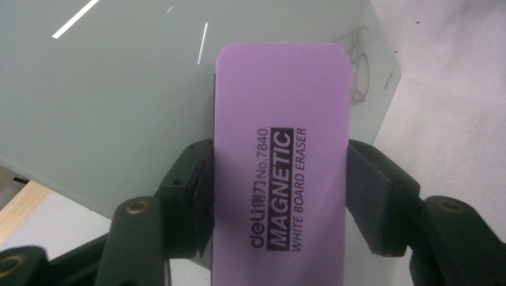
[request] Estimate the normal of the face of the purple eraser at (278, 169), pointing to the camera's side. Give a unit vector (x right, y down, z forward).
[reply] (0.00, -0.04, -1.00)
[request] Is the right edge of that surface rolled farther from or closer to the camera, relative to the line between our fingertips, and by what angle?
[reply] 0 deg
